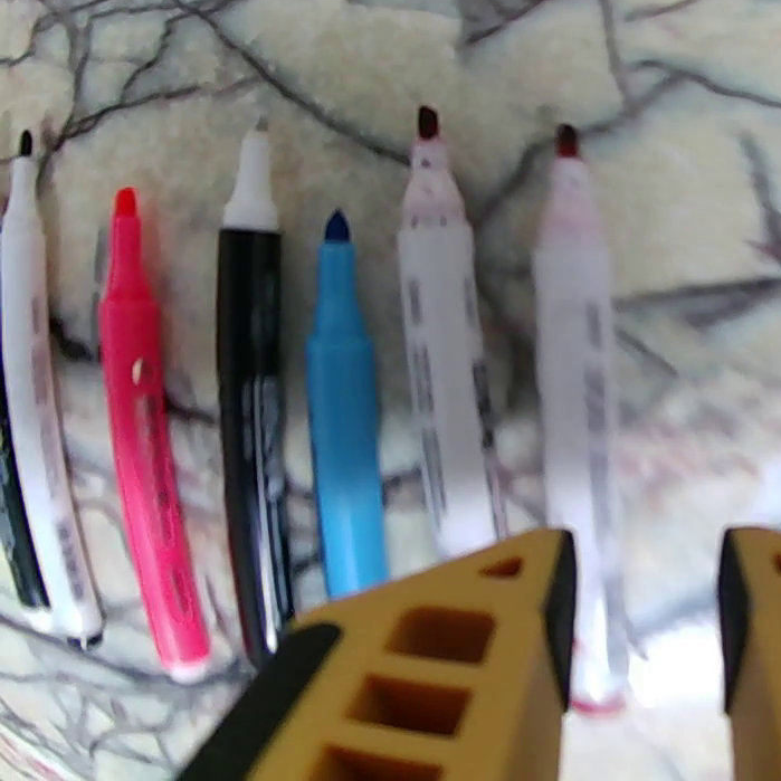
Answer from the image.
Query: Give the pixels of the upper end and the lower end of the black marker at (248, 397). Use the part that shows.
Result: (259, 122) and (277, 665)
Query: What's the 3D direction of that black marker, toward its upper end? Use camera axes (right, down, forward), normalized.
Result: x=0.02, y=-0.99, z=-0.15
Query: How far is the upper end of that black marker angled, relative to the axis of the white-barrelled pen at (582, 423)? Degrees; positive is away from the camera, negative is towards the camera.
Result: -4
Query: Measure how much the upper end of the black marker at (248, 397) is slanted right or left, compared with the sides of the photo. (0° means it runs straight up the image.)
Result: 2° left
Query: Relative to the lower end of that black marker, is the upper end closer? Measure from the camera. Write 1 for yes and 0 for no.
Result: 1
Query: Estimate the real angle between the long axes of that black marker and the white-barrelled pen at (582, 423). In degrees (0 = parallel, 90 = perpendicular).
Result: 5°
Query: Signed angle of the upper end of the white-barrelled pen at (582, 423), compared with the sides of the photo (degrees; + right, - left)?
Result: -5
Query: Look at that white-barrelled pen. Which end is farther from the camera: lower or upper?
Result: the lower end
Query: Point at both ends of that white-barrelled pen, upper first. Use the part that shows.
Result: (563, 125) and (609, 708)
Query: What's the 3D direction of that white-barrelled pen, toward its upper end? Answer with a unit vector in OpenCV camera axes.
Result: x=-0.06, y=-0.99, z=-0.09
